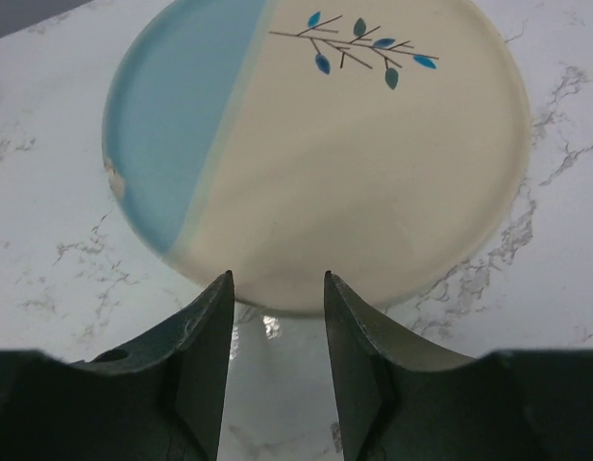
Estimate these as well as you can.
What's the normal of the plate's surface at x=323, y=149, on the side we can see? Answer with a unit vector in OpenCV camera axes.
(-0.03, -0.30, -0.95)

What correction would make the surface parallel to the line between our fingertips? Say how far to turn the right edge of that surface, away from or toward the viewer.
turn it 4° away from the viewer

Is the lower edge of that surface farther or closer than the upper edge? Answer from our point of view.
closer

